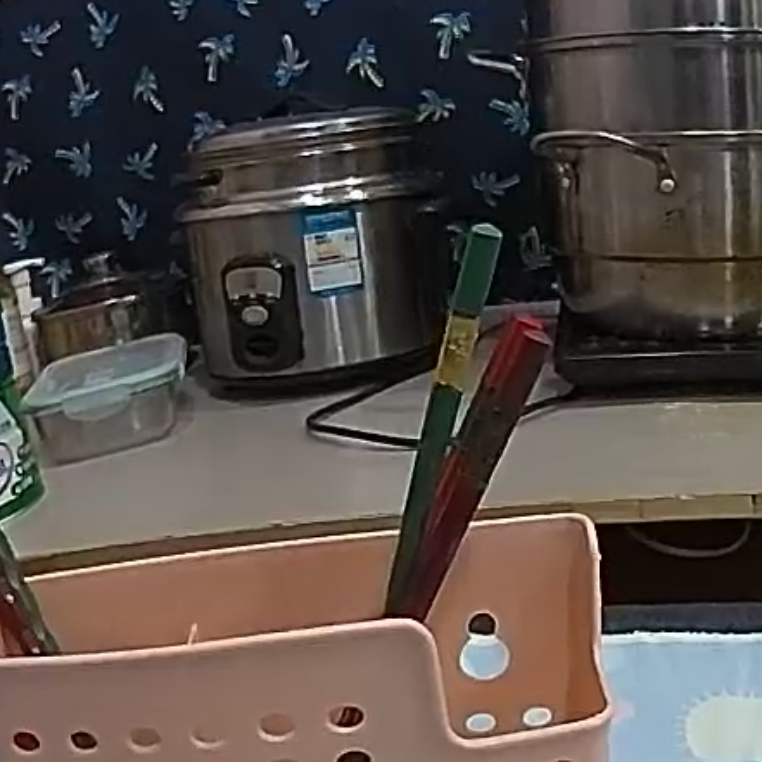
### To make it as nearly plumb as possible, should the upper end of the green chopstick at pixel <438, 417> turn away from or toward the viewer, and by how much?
turn it away from the viewer by 8°

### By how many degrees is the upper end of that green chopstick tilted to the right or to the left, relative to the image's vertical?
right by 14°

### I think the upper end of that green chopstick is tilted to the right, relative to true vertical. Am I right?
yes

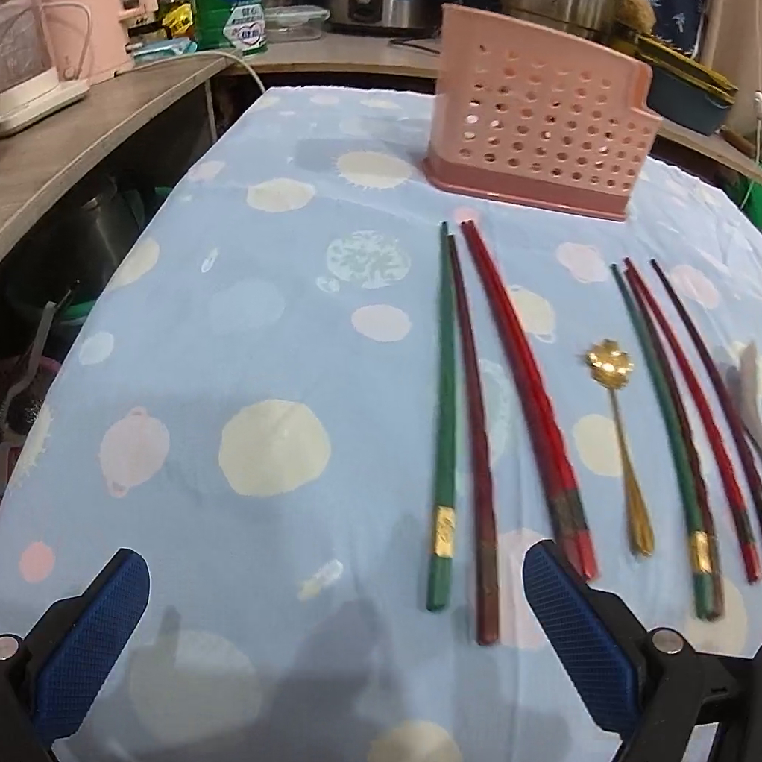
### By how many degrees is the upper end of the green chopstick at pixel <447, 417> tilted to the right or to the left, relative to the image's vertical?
right by 1°

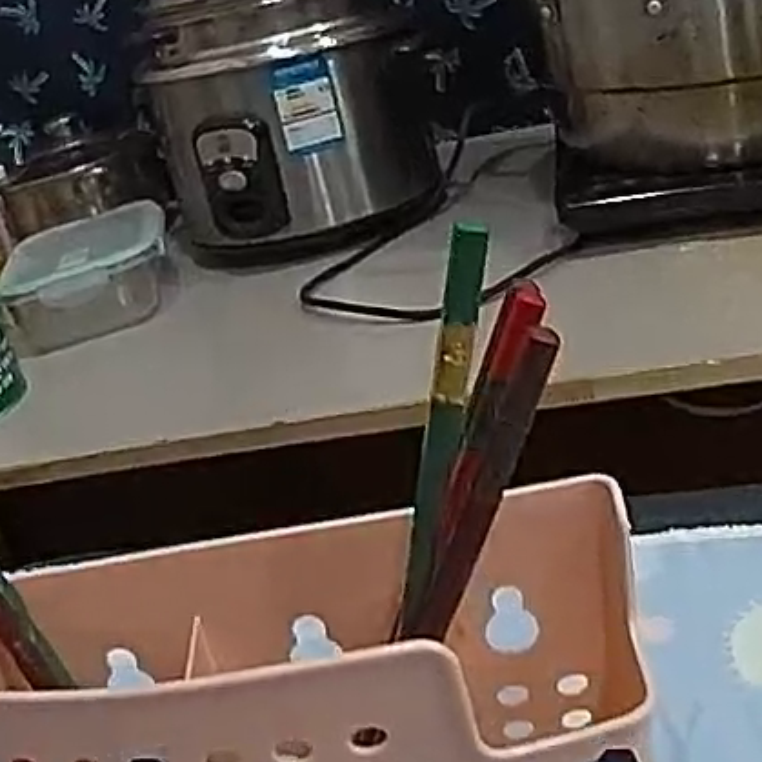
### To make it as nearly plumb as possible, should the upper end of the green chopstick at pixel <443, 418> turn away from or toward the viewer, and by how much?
turn it away from the viewer by 11°

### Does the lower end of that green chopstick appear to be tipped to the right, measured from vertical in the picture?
no

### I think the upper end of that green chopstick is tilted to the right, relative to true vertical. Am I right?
yes

